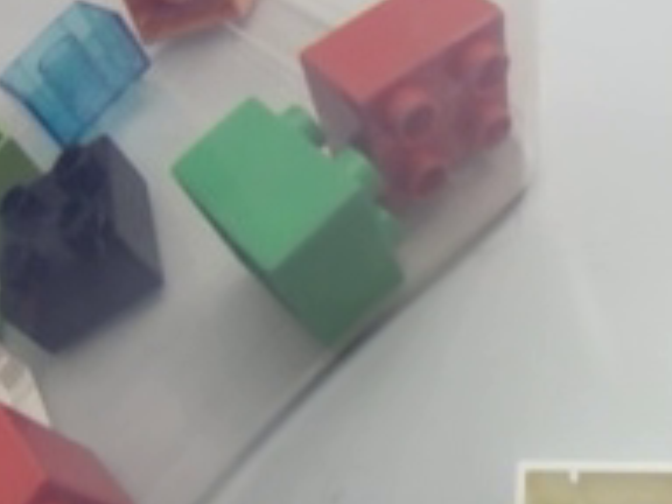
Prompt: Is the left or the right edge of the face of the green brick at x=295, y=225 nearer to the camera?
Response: left

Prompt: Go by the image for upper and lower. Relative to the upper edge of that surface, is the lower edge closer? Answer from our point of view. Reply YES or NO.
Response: NO

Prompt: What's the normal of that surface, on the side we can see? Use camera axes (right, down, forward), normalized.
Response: (0.58, 0.53, -0.62)

